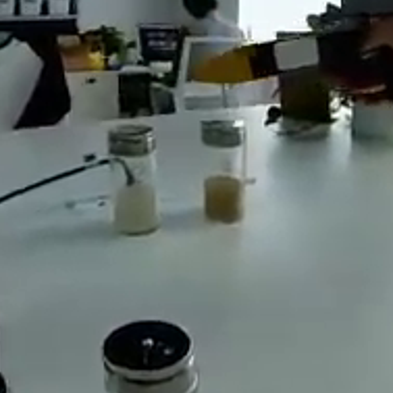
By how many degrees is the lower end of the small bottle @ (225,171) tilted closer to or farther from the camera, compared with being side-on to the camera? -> 18° farther
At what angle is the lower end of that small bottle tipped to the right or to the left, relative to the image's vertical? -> 1° left
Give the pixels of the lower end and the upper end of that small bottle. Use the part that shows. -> (224,221) and (225,121)
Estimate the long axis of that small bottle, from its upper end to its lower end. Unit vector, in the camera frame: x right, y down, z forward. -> (0.01, 0.93, 0.36)
